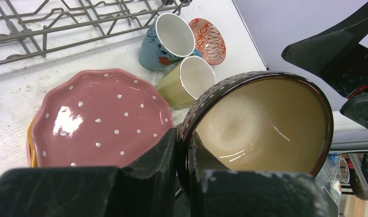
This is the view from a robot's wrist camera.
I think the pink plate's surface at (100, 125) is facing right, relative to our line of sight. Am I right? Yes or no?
yes
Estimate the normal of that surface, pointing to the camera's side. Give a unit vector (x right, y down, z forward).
(0.55, -0.20, -0.81)
